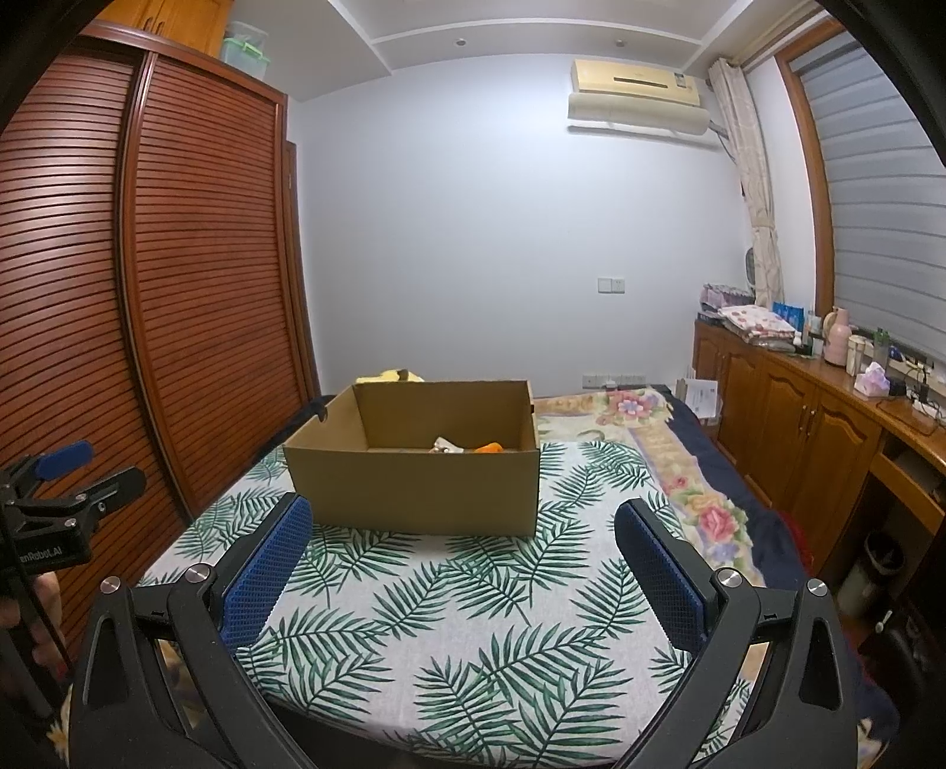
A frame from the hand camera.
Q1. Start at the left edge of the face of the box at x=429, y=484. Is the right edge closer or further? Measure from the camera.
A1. closer

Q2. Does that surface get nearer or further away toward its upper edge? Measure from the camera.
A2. nearer

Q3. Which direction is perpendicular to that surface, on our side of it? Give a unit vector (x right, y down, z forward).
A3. x=-0.08, y=0.36, z=-0.93

